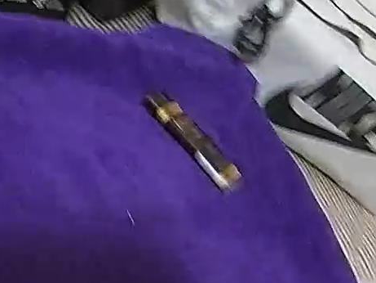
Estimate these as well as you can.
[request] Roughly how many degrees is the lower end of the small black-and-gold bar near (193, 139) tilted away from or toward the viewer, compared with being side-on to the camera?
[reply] 13° toward.
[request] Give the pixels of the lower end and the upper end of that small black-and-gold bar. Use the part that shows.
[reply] (235, 187) and (149, 94)
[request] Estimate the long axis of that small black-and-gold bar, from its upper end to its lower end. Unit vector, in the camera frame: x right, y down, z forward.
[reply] [0.68, 0.70, -0.23]
